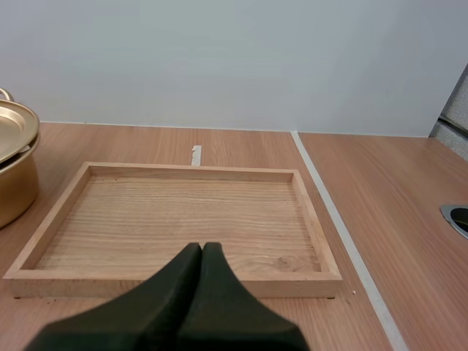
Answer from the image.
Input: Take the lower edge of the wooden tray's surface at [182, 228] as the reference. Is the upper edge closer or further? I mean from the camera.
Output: further
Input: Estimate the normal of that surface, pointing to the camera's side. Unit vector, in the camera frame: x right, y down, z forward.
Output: x=0.07, y=-0.81, z=-0.58
